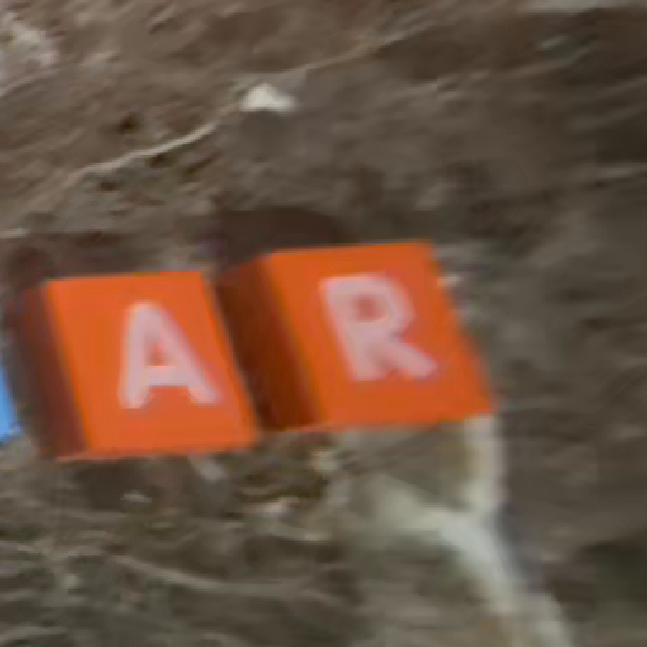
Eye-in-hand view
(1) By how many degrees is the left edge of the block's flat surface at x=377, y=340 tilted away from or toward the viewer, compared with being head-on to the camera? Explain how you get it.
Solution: Normal (right, down, forward): (0.54, -0.28, -0.79)
Result: toward by 36 degrees
